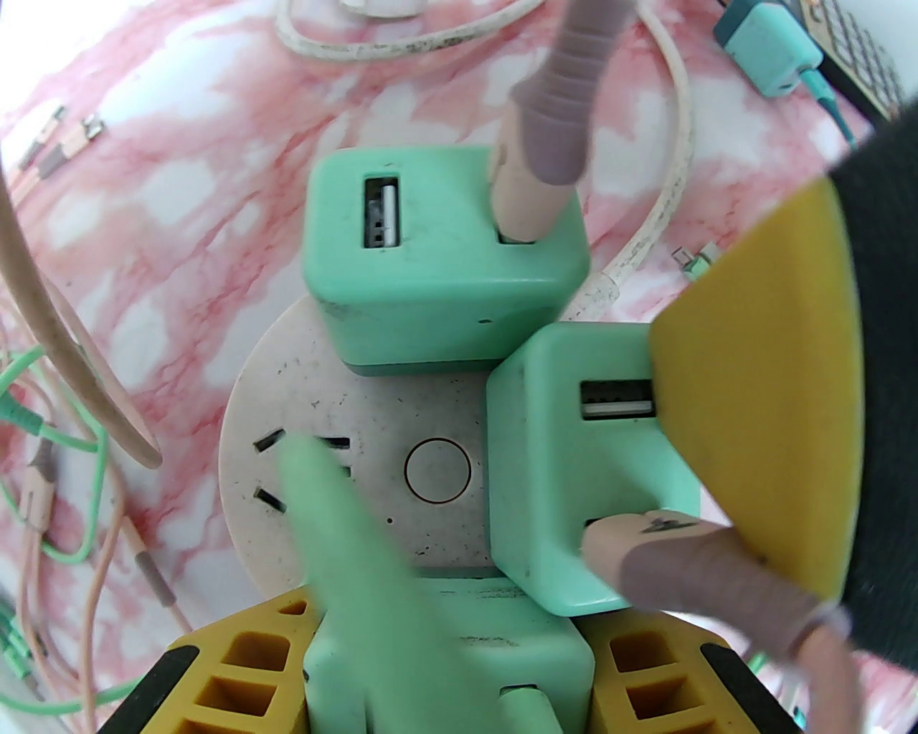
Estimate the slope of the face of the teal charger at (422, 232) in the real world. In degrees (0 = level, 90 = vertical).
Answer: 2 degrees
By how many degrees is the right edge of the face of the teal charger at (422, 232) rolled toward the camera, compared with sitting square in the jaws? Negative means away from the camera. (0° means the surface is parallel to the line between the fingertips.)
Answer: 2
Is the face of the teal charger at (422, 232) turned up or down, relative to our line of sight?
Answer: Up
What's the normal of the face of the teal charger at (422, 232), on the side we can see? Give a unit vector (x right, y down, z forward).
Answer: x=0.05, y=-0.18, z=-0.98
